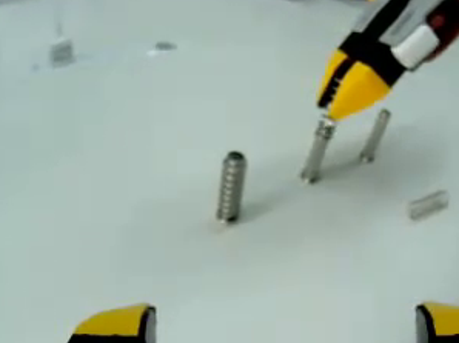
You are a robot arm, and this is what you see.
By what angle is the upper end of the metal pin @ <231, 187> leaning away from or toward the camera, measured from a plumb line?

2° away

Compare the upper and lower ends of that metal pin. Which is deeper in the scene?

Lower

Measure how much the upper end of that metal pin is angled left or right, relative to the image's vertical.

8° right

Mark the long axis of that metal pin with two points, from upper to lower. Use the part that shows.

<236, 151> and <227, 222>

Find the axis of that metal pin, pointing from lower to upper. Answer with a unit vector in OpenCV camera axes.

(0.10, -0.77, -0.63)

